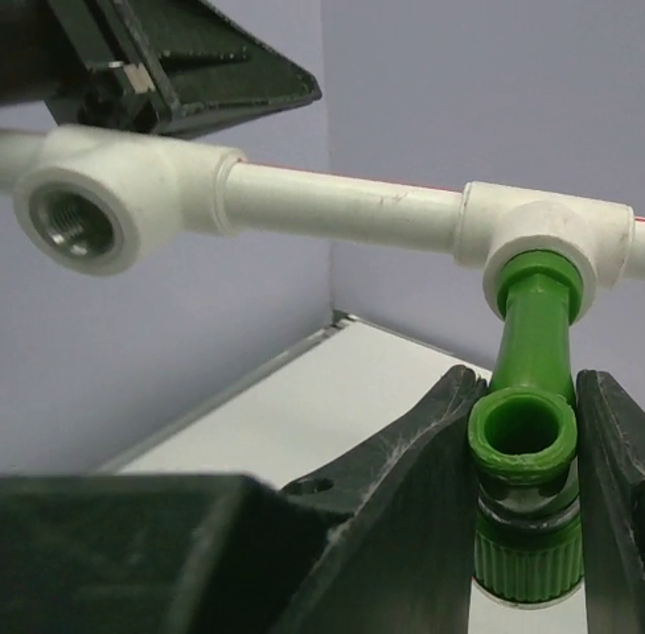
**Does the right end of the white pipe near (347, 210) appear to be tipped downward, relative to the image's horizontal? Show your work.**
Ends: right (458, 227); left (222, 192)
Result: yes

